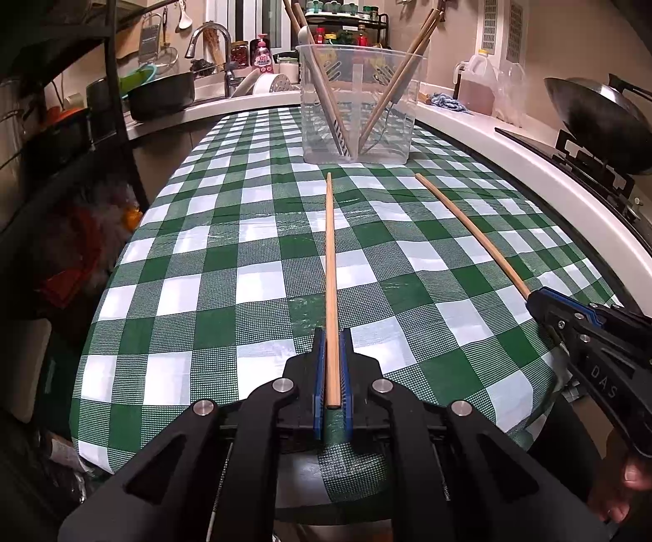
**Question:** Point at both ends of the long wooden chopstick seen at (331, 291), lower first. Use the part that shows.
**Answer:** (333, 408) and (329, 172)

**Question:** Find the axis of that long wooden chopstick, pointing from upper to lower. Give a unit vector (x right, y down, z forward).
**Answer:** [0.00, 0.69, -0.73]

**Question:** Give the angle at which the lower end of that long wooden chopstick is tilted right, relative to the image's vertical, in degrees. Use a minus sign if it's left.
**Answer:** 1

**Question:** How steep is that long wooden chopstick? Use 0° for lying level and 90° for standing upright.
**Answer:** 2°

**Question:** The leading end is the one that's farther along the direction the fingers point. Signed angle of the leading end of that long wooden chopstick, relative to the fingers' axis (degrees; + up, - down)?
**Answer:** 28

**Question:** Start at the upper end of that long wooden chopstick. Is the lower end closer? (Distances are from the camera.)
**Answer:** yes

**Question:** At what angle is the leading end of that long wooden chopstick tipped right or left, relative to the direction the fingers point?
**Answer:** left by 1°

